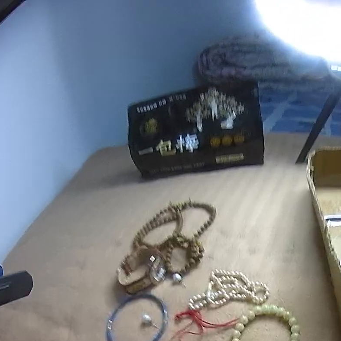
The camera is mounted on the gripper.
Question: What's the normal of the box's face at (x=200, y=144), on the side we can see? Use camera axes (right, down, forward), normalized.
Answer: [-0.34, 0.08, -0.94]

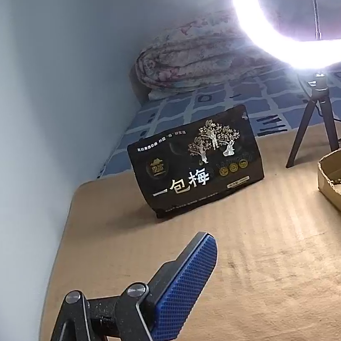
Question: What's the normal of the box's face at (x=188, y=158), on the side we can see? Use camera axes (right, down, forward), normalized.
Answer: [-0.03, 0.19, -0.98]

